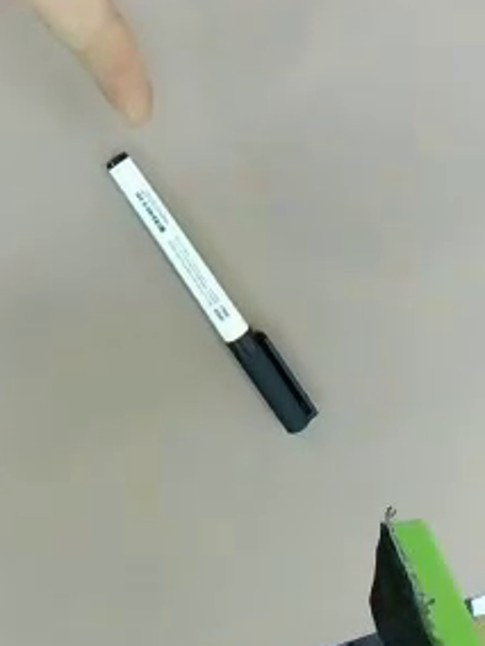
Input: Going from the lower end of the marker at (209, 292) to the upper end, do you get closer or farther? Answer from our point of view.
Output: Closer.
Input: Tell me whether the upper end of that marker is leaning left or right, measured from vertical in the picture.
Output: Left.
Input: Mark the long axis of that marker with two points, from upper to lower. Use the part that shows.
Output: (111, 159) and (305, 427)
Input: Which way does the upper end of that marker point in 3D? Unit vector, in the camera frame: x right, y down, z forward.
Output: [-0.56, -0.79, -0.24]
